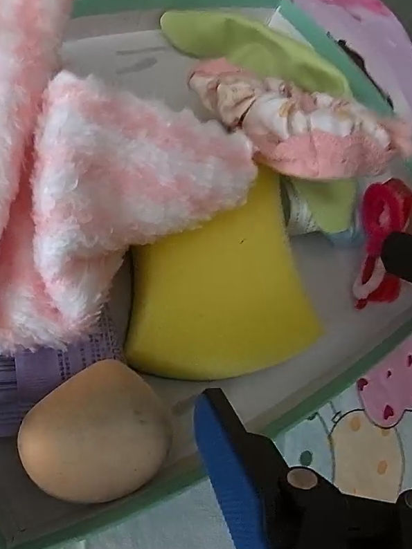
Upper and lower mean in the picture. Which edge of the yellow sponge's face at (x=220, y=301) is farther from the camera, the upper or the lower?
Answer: The upper edge.
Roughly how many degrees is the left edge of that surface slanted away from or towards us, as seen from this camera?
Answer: 26° towards us.
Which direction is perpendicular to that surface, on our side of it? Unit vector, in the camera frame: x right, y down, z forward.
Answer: [0.39, -0.28, -0.88]
